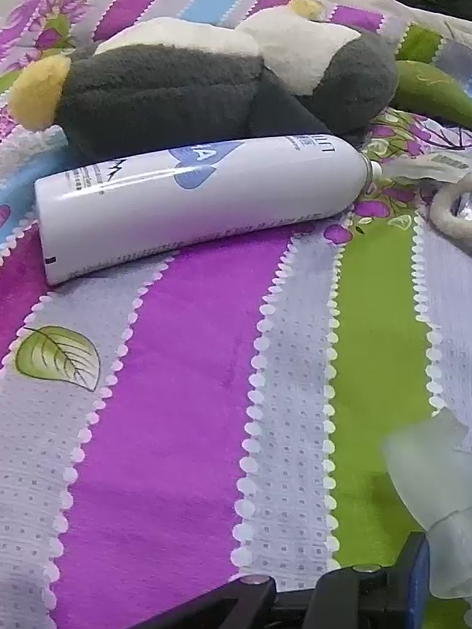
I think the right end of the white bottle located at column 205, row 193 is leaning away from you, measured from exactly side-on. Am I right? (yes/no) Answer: yes
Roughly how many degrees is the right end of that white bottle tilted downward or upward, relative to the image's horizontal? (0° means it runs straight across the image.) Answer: 12 degrees up
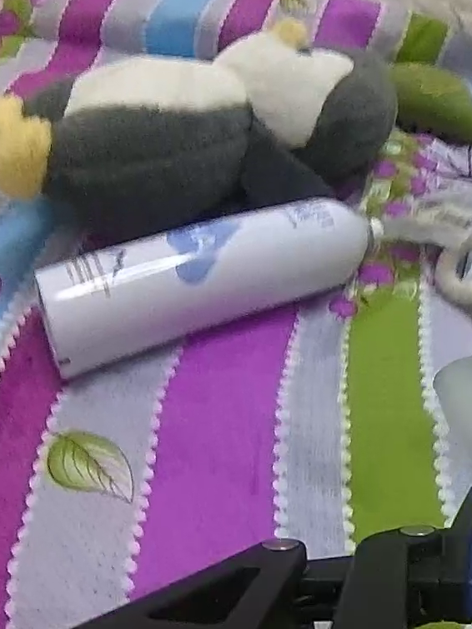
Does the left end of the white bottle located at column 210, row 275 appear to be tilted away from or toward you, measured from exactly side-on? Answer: toward
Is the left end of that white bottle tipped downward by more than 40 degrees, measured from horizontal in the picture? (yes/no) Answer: no
